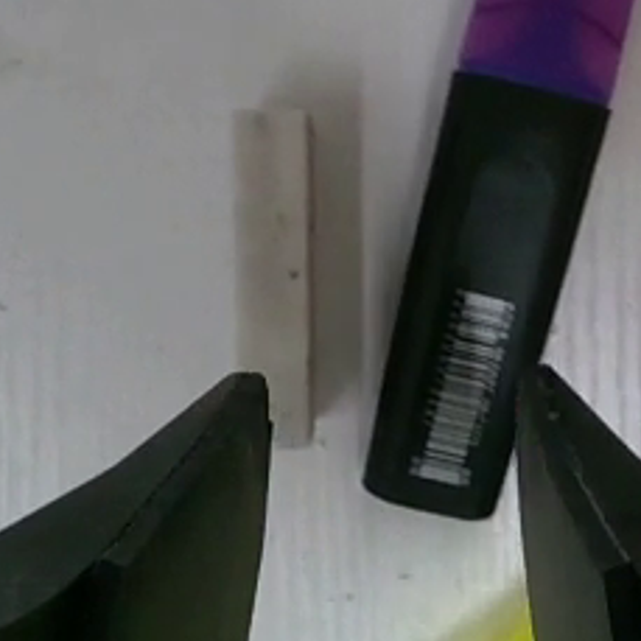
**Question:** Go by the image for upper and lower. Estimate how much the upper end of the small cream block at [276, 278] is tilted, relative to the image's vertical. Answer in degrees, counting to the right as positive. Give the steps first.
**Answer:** Ends: upper [267, 110]; lower [286, 447]
Result: -3

